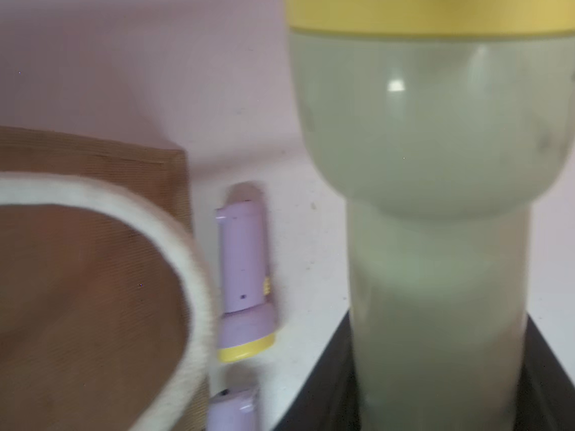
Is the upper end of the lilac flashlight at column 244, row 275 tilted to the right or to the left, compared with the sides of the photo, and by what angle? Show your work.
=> Ends: upper column 240, row 201; lower column 248, row 357
Result: 3° to the left
